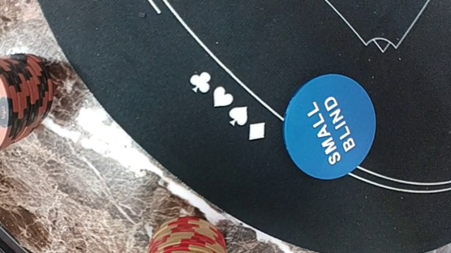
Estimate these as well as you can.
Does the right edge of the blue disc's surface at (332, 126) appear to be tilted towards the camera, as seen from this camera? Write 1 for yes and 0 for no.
0
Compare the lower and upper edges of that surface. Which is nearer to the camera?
Upper
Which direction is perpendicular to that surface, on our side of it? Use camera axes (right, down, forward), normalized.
x=0.07, y=0.14, z=-0.99
